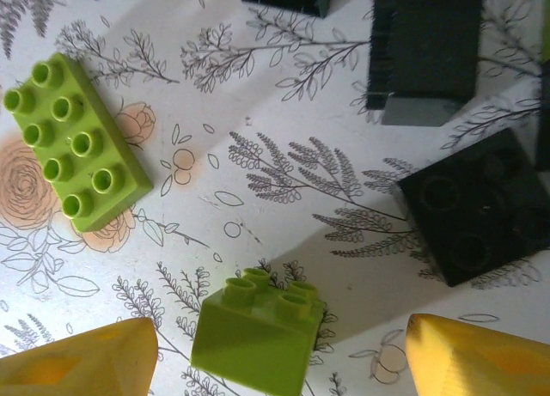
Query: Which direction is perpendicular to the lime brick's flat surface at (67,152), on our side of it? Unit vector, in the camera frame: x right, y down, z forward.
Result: x=-0.20, y=-0.06, z=-0.98
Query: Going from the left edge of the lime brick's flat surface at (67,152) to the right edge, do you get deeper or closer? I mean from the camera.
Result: closer
